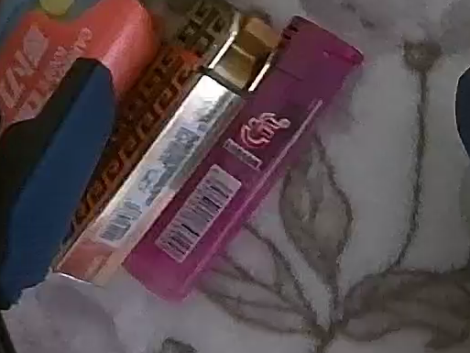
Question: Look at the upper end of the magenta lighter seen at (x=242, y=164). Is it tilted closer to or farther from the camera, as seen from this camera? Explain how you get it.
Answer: Ends: upper (x=328, y=31); lower (x=151, y=291)
Axis, lower to upper (right, down, forward): [0.54, -0.82, -0.18]
Result: closer to the camera

